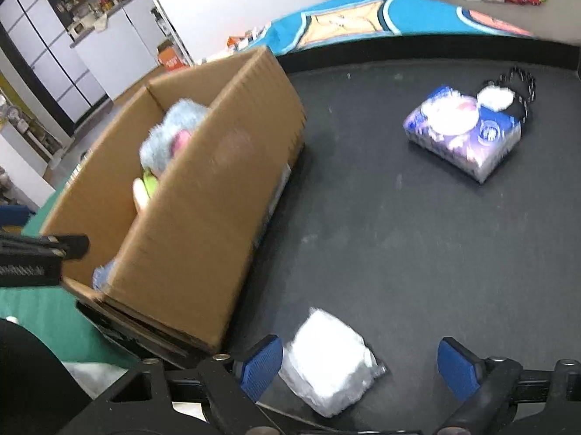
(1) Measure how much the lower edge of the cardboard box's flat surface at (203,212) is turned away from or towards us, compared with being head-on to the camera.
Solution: 0 deg
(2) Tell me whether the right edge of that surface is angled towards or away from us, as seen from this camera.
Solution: away from us
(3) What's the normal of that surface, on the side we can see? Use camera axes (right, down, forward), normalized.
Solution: [0.83, 0.03, -0.56]
